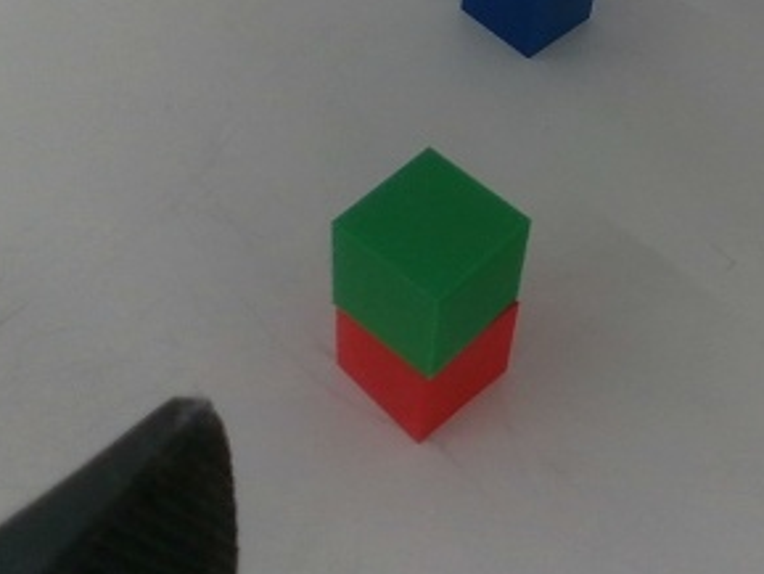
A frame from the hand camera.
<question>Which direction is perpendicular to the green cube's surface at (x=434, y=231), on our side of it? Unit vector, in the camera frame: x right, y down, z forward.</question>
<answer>(0.01, -0.49, -0.87)</answer>
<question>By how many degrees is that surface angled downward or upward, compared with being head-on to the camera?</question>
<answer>Upward by 32 degrees.</answer>
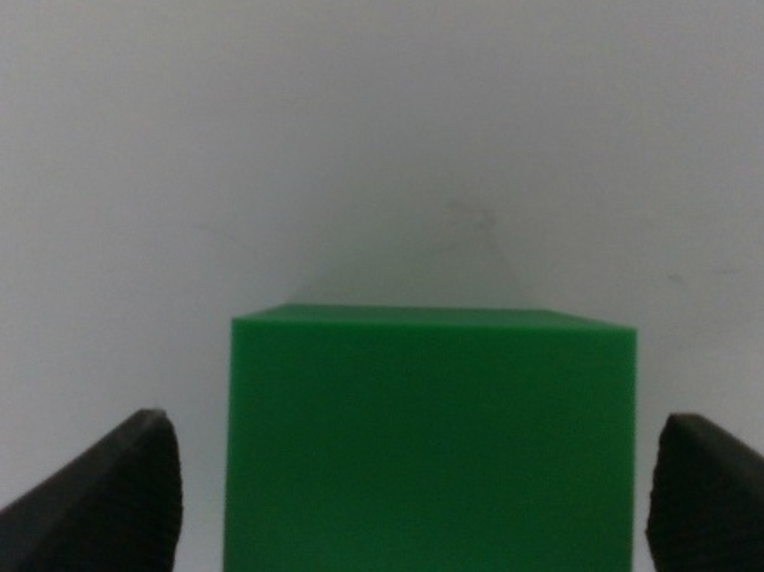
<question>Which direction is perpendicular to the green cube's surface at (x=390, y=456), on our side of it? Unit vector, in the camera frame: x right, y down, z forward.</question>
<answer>(0.04, -0.01, -1.00)</answer>
